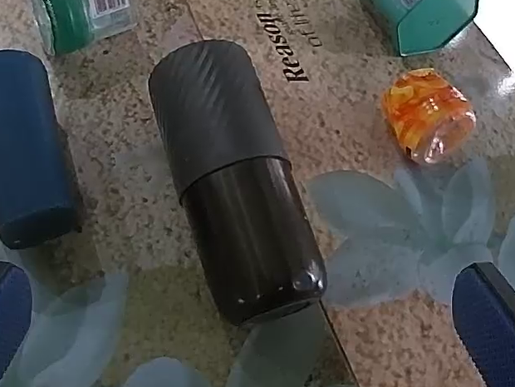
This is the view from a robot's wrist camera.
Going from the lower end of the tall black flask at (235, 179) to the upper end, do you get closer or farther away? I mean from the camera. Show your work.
Ends: upper (196, 41); lower (275, 317)
Axis, lower to upper (right, down, forward): x=-0.28, y=-0.92, z=0.29
Result: Farther away
